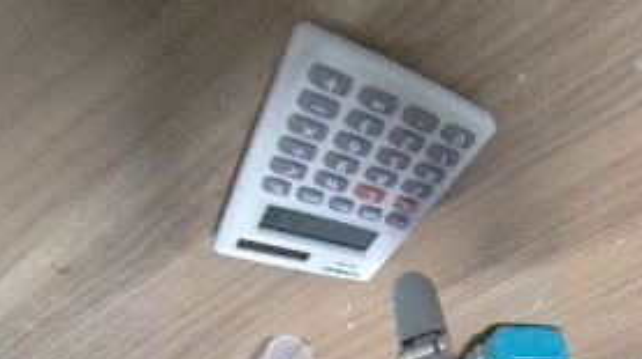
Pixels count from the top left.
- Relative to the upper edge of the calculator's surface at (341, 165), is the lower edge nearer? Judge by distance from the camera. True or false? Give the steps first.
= Normal (right, down, forward): x=0.05, y=0.79, z=-0.61
Result: false
